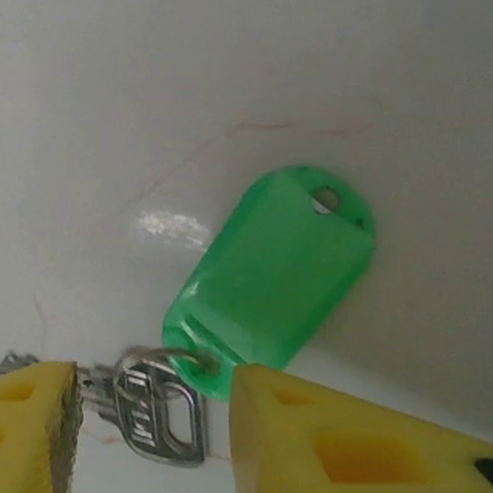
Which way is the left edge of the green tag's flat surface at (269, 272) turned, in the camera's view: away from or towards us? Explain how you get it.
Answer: Normal (right, down, forward): x=-0.28, y=0.34, z=-0.90
Result: Away.
